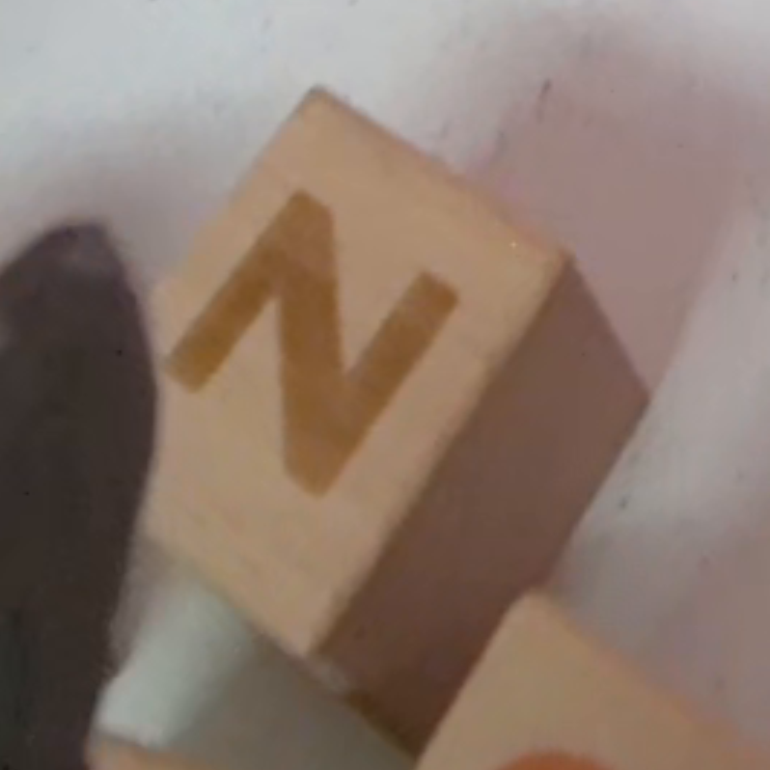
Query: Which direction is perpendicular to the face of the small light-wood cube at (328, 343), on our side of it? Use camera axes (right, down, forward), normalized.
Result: [-0.31, -0.36, -0.88]
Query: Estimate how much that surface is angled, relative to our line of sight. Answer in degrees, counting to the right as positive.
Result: -21
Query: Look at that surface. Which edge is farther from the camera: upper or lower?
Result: Upper
